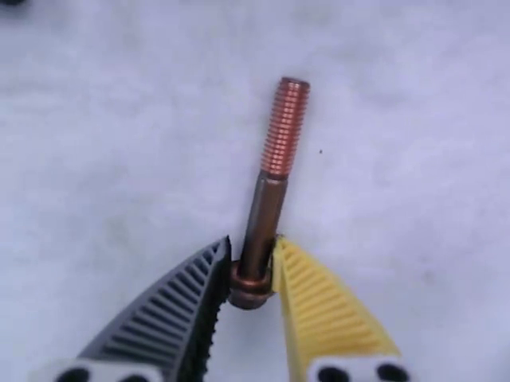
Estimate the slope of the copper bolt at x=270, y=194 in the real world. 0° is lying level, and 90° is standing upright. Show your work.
Ends: upper x=296, y=79; lower x=243, y=309
Axis, lower to upper (right, down, forward): [0.20, -0.94, -0.27]
Up: [-0.11, 0.37, -0.92]
Result: 7°.

